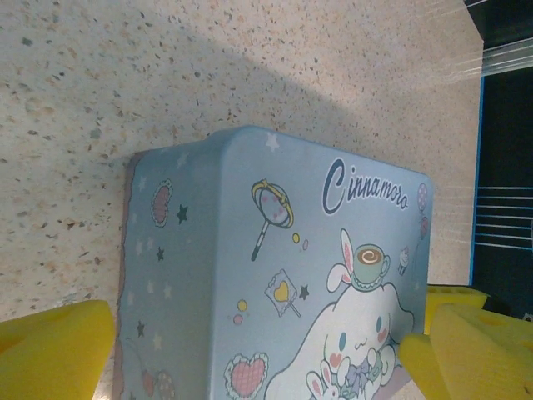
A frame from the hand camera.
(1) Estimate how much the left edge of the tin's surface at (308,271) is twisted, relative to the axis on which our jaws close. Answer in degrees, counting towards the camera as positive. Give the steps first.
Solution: Normal (right, down, forward): [0.70, 0.05, -0.71]
Line between the fingertips: [1.00, 0.00, -0.02]
Result: 46
